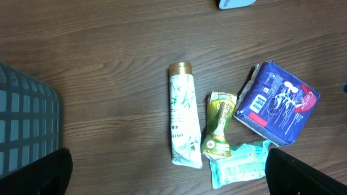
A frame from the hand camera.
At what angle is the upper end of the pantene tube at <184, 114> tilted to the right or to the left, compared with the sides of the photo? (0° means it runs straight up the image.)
Left by 3 degrees
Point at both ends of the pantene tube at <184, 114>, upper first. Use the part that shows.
<182, 62> and <186, 168>
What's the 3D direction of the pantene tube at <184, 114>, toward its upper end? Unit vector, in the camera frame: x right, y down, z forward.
[-0.04, -0.99, 0.10]
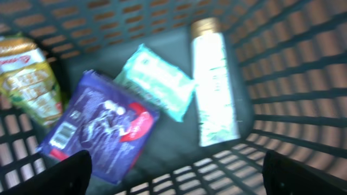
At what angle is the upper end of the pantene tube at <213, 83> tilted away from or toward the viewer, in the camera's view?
Toward by 1 degree
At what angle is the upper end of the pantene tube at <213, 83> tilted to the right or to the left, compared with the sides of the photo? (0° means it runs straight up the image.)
Left by 8 degrees
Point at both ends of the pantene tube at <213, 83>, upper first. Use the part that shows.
<204, 19> and <221, 144>
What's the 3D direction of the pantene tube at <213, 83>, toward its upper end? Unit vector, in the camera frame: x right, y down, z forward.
[-0.15, -0.99, -0.06]
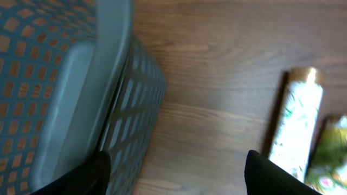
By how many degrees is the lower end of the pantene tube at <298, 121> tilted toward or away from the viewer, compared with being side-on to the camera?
Away by 2 degrees
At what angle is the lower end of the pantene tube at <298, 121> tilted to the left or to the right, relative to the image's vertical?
Left by 14 degrees
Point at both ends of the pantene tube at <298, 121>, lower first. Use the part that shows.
<285, 175> and <311, 67>
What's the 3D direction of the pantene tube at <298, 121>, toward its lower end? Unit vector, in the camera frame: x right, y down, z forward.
[-0.20, 0.98, 0.04]
